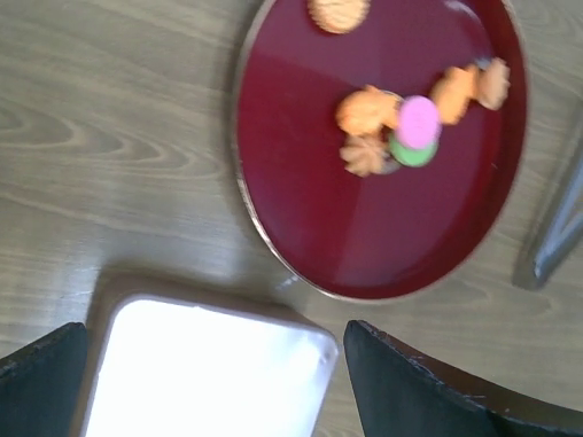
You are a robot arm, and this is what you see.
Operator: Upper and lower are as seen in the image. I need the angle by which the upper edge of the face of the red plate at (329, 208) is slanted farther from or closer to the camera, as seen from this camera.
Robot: 5° closer
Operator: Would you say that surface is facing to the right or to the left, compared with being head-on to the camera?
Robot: right
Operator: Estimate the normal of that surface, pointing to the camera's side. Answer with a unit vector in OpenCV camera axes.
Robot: x=0.47, y=0.08, z=-0.88
